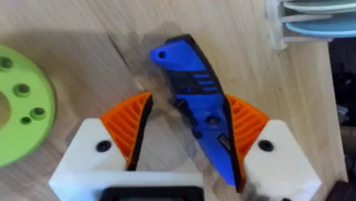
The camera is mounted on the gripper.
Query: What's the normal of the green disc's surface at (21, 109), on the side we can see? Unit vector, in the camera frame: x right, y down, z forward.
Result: [0.47, 0.24, -0.85]
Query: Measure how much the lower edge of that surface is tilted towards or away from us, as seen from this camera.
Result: away by 16 degrees
